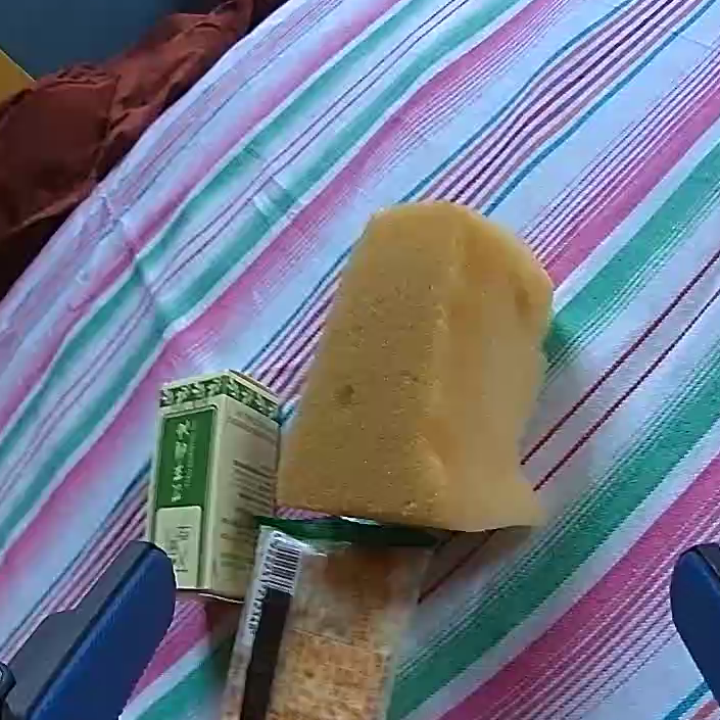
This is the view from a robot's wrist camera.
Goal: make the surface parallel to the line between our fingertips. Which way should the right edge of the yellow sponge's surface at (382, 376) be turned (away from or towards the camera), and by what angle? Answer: turn it away from the camera by 41°
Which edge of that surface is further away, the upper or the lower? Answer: the upper edge
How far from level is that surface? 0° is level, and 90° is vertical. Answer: 17°
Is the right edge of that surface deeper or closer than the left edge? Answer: closer
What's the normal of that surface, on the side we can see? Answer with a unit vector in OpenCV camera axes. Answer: (-0.72, -0.29, -0.63)
